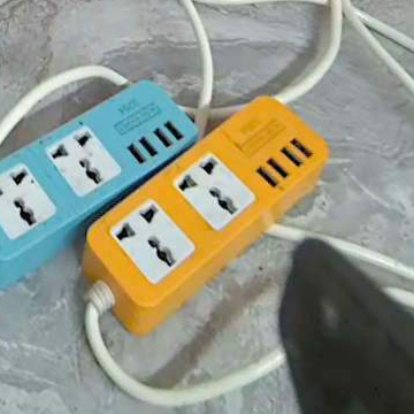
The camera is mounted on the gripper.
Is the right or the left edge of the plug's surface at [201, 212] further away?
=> right
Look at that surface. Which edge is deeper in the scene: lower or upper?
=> upper
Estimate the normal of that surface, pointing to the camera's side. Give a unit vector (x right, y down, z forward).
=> (0.22, -0.48, -0.85)
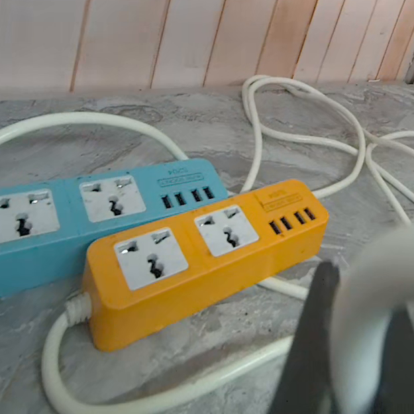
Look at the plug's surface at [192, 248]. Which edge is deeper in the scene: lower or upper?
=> upper
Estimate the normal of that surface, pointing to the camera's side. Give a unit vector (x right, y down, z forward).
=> (0.15, -0.71, -0.68)
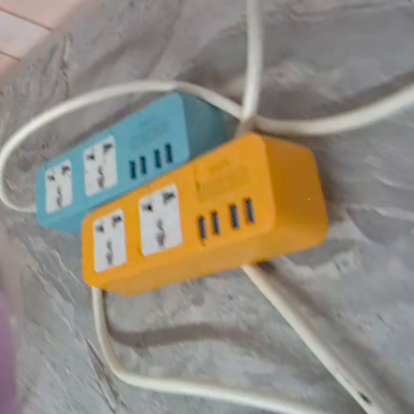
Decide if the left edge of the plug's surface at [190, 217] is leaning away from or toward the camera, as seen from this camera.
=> away
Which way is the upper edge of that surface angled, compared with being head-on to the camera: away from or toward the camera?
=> away
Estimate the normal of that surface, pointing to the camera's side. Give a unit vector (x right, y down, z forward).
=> (-0.74, -0.13, -0.66)
